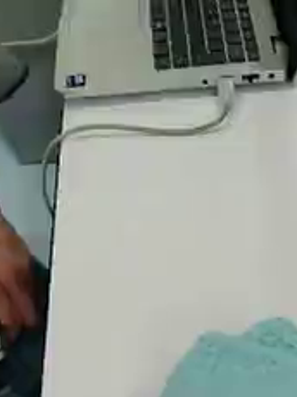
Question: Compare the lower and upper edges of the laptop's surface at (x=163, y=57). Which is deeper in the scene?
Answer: upper

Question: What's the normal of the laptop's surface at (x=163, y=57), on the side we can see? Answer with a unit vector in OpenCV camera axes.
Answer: x=-0.17, y=-0.74, z=-0.65

